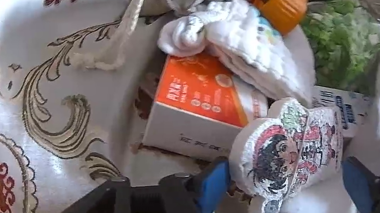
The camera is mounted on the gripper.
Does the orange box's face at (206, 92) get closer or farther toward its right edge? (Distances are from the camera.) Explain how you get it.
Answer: Normal (right, down, forward): x=0.29, y=-0.62, z=-0.73
Result: Farther
